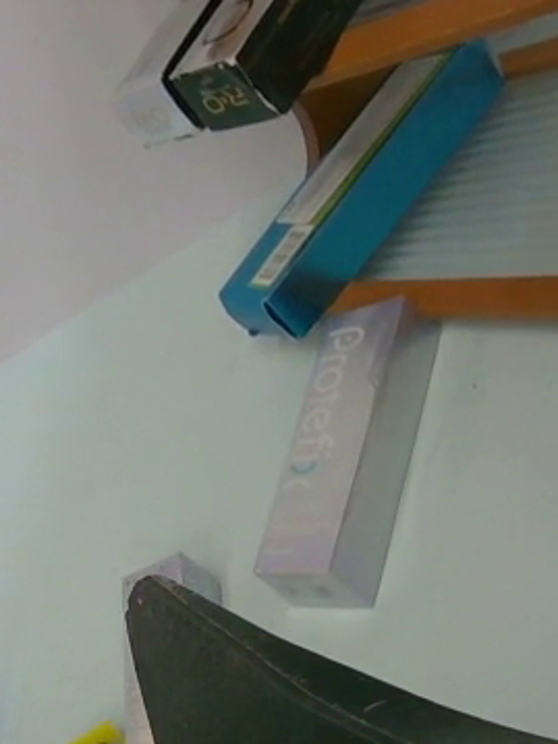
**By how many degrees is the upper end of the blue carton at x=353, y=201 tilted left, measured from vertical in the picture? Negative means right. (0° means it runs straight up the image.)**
-38

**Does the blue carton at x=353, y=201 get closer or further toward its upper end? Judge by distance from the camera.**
Further

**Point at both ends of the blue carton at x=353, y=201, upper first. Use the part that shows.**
x=479, y=38 and x=251, y=332

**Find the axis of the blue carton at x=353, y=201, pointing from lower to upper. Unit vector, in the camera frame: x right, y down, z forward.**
[0.55, -0.78, 0.30]

